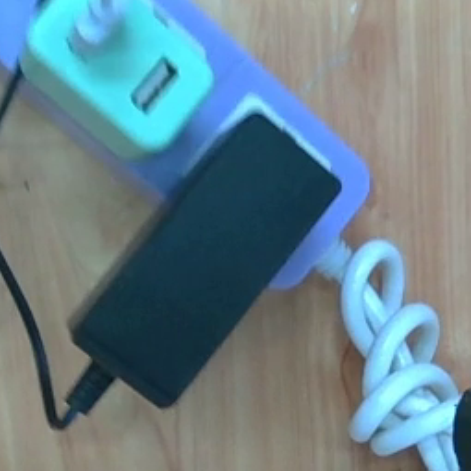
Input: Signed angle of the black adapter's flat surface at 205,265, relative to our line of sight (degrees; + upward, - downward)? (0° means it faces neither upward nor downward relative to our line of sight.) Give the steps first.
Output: Normal (right, down, forward): [0.19, -0.04, -0.98]
Result: 0
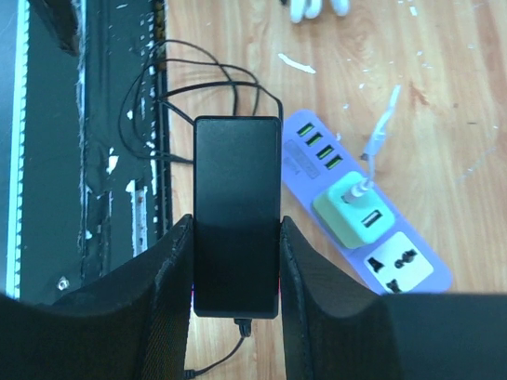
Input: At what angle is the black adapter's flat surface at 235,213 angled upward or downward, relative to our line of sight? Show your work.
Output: Normal (right, down, forward): [-0.05, 0.09, -0.99]
Result: Down by 9 deg.
